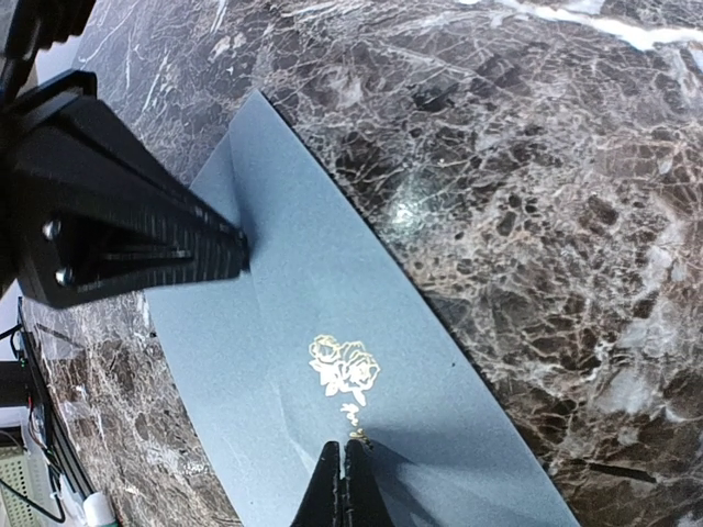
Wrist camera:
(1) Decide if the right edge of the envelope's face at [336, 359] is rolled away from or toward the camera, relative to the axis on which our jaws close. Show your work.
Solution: Normal (right, down, forward): (-0.55, -0.08, -0.83)
Line between the fingertips: (1.00, -0.01, 0.02)
Result: Toward the camera
